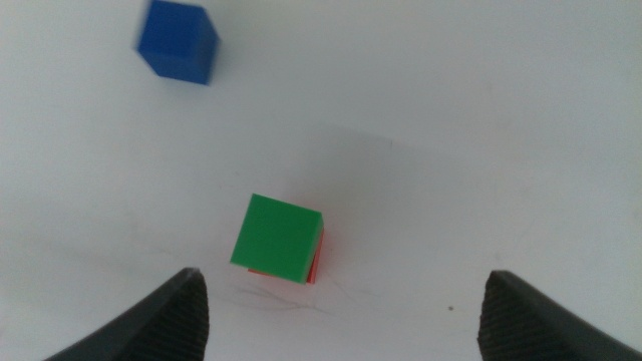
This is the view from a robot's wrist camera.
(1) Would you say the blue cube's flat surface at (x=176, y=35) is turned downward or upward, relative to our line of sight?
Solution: up
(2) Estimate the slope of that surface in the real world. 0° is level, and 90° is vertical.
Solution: 8°
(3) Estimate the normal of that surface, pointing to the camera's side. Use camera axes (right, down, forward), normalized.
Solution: [0.02, -0.12, -0.99]
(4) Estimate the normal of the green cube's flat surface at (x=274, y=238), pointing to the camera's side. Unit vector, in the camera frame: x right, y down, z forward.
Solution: [0.08, -0.31, -0.95]
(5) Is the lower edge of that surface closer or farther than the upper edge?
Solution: closer
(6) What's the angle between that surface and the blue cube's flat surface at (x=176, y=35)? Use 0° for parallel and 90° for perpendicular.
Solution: 11°
